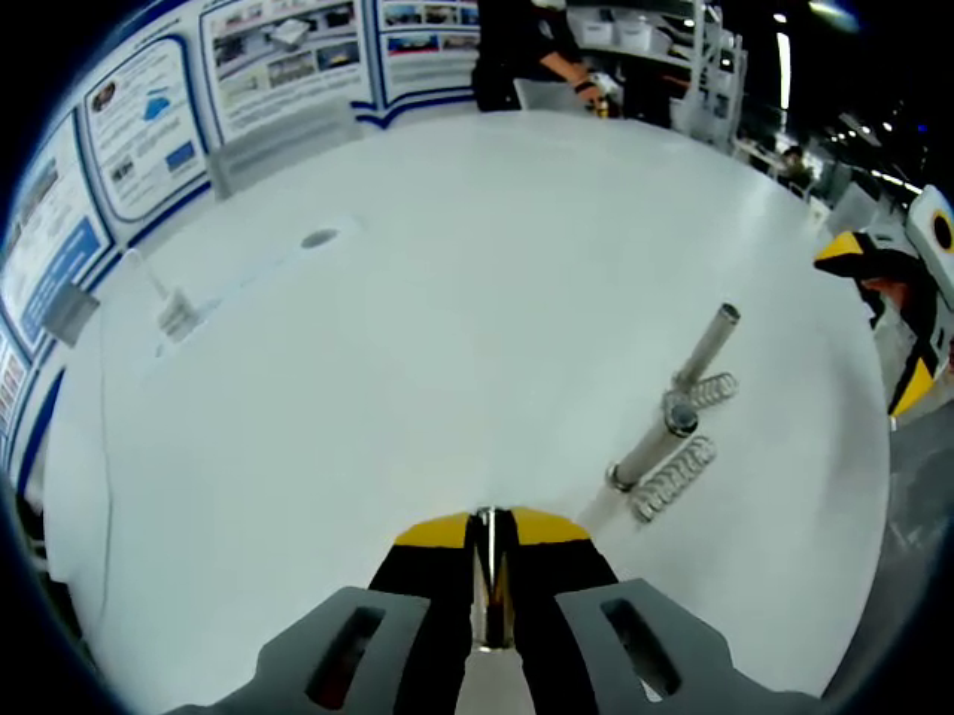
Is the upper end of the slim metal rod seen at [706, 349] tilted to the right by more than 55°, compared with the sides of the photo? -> no
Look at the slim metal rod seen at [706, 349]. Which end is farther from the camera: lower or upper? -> lower
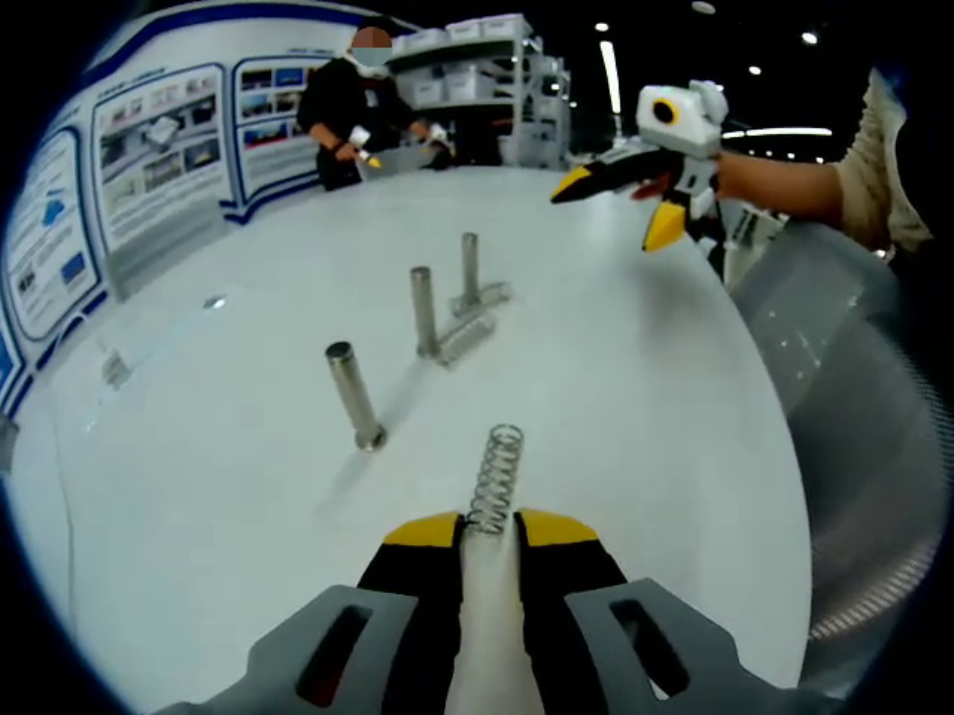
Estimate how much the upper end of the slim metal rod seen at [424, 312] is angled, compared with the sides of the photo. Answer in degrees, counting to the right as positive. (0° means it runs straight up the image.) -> -6
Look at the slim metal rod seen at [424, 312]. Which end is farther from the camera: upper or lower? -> lower
